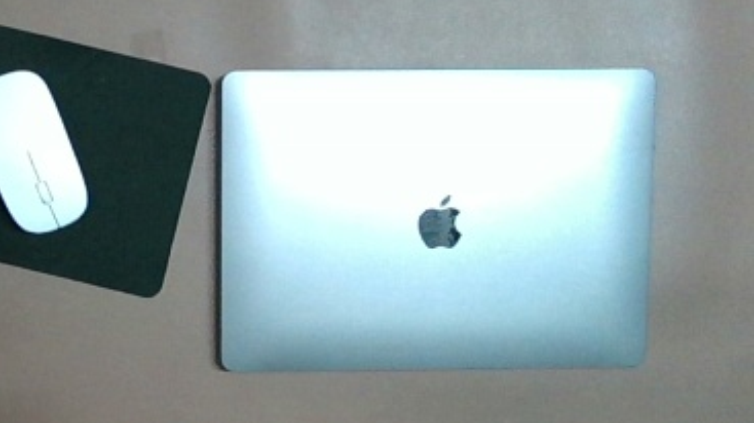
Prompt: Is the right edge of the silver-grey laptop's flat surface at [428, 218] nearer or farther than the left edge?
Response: Farther

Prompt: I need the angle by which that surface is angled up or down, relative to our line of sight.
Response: Down by 3 degrees

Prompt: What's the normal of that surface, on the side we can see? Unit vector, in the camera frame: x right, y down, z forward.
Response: (0.32, 0.04, -0.95)

